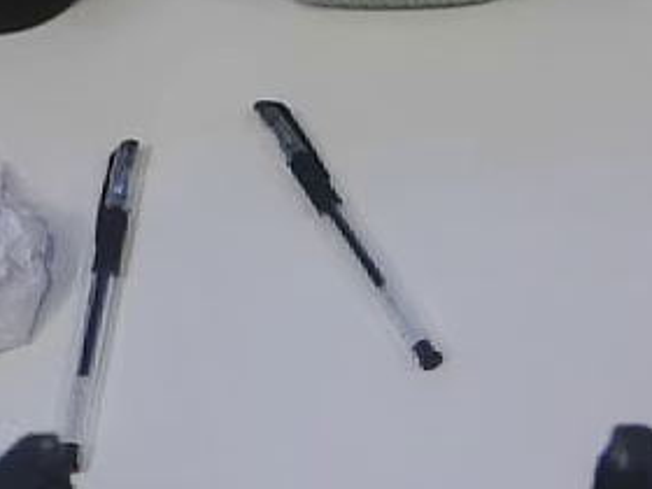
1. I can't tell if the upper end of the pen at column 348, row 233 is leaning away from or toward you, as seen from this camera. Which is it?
away from me
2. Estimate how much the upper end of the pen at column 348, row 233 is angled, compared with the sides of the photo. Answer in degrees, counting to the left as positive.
32
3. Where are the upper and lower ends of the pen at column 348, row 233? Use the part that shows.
column 264, row 98 and column 434, row 369
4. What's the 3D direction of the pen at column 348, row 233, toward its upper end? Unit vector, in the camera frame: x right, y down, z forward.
[-0.44, -0.72, 0.53]
